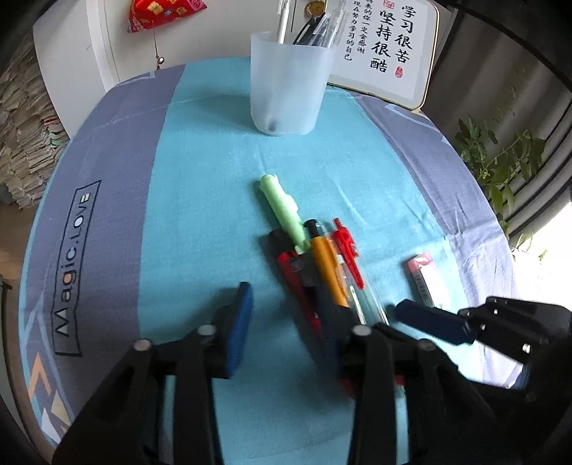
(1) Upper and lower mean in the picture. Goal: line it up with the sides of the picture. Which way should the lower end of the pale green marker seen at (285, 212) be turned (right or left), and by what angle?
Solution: Turn it left by 28 degrees.
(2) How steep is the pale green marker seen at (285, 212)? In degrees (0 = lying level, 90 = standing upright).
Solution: 0 degrees.
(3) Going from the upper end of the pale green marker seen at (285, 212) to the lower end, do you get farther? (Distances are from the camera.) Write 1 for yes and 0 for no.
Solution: 0
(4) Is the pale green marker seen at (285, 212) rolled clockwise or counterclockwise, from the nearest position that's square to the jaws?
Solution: Counterclockwise.
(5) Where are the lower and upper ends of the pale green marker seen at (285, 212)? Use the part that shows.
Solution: (306, 251) and (265, 174)
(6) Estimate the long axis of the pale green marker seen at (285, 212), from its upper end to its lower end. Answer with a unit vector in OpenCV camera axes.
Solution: x=0.42, y=0.82, z=-0.38
